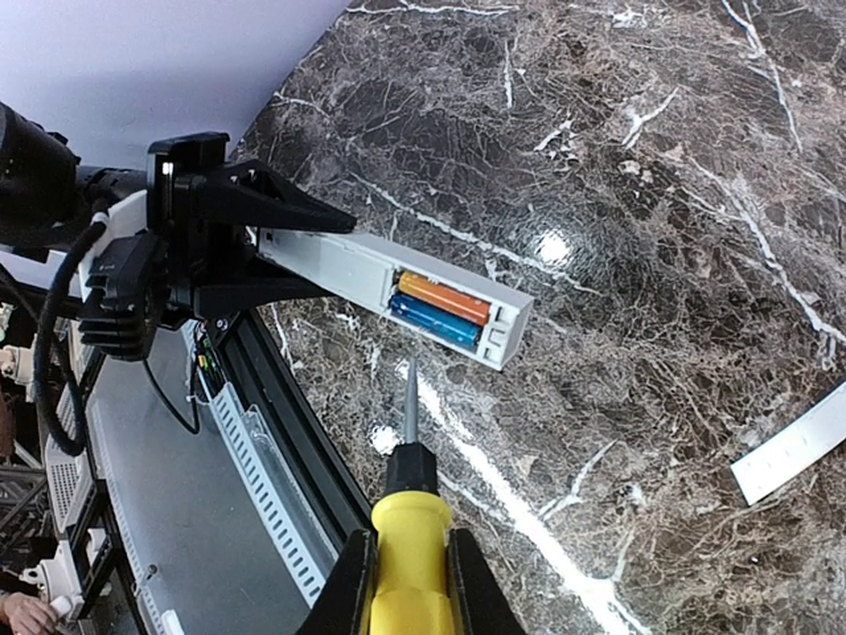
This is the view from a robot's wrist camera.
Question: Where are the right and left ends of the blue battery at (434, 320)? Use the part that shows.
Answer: (478, 340) and (390, 300)

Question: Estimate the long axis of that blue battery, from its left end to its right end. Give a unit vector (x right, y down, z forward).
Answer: (0.84, 0.38, -0.39)

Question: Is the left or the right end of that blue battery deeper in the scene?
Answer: left

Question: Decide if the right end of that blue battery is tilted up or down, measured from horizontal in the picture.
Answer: down

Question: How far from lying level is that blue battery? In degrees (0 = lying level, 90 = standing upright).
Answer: 11 degrees

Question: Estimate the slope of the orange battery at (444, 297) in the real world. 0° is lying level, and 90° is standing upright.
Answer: 11 degrees

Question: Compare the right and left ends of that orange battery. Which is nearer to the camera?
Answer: right

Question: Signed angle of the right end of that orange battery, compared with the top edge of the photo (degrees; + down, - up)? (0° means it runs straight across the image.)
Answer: 23

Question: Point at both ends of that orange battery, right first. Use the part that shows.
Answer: (489, 317) and (399, 279)

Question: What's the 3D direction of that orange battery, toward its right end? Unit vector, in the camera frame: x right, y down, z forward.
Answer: (0.84, 0.38, -0.38)

